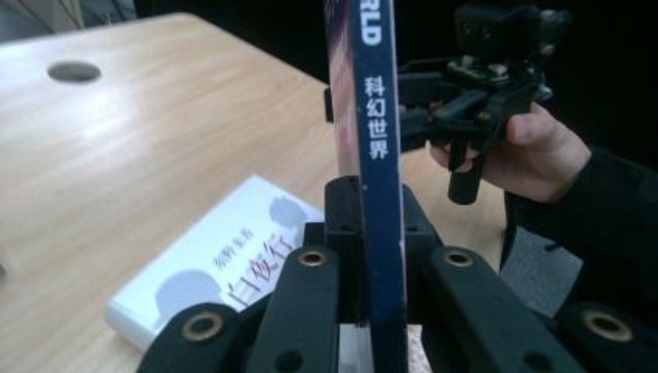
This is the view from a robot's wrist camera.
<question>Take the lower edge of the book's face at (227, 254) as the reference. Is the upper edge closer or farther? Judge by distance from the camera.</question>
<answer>Farther</answer>
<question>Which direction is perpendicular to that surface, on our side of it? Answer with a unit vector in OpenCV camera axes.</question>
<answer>[0.31, -0.68, -0.66]</answer>
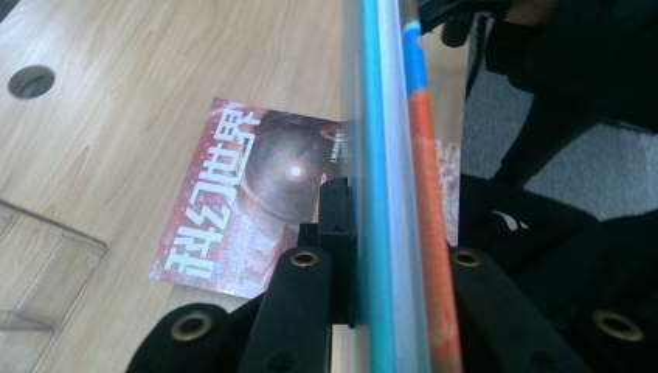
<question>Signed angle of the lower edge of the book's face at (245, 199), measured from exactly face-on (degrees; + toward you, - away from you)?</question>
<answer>21</answer>
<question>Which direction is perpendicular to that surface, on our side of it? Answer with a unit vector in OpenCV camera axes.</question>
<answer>[0.06, -0.38, -0.92]</answer>
